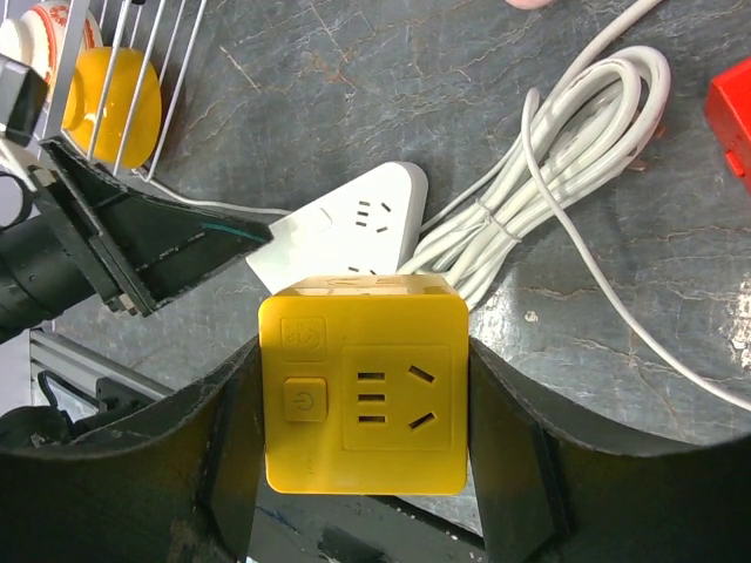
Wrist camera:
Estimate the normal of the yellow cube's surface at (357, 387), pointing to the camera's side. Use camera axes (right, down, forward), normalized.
x=-0.06, y=0.03, z=-1.00

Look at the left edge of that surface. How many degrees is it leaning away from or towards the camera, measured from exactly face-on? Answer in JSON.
{"direction": "away", "degrees": 6}

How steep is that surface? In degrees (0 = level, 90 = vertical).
30 deg.

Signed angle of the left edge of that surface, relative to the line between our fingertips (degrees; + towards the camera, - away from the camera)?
-4

